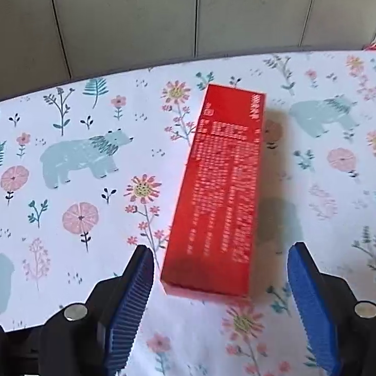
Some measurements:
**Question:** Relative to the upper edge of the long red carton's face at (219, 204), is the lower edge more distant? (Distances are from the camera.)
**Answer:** nope

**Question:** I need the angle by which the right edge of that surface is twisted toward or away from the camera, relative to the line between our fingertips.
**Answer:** 6° away

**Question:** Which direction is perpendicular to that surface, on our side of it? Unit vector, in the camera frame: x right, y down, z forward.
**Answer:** x=0.02, y=-0.54, z=-0.84

